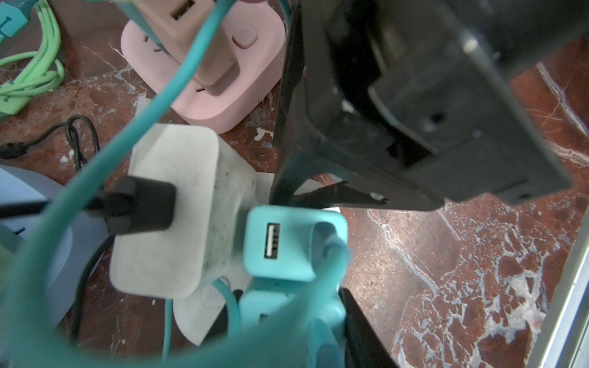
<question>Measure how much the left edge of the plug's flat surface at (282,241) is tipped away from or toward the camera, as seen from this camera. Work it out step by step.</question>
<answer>Normal (right, down, forward): [-0.05, -0.19, -0.98]
Result: away by 6 degrees</answer>
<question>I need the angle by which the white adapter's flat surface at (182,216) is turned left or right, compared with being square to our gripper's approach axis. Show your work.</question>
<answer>Normal (right, down, forward): [-0.04, -0.14, -0.99]
Fingers: [-0.02, -0.45, 0.89]
Result: left by 4 degrees</answer>
